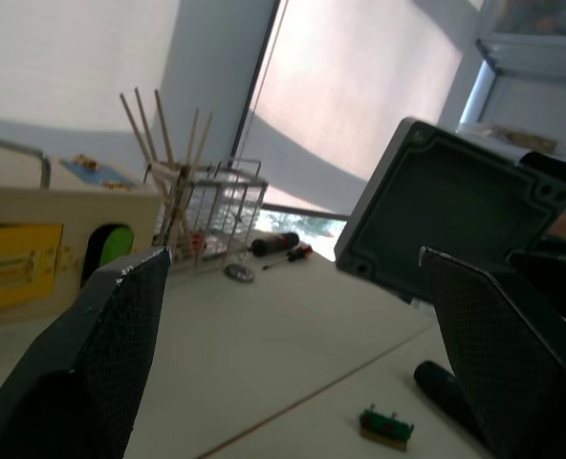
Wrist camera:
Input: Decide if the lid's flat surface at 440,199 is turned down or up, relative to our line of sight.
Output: Down
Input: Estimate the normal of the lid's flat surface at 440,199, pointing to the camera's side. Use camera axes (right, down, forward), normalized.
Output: [-0.02, 0.30, -0.96]
